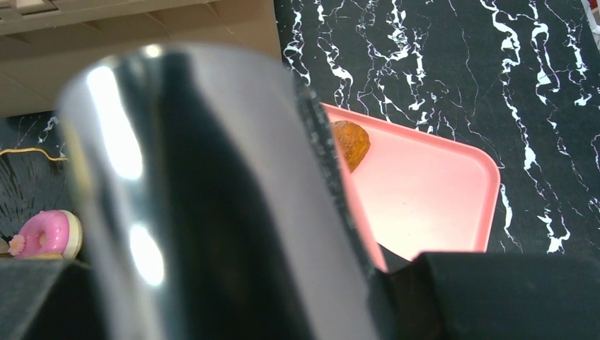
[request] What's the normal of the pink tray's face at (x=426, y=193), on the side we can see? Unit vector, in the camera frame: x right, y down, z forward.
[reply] (-0.10, -0.33, -0.94)
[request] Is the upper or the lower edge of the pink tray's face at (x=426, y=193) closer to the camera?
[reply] The lower edge.
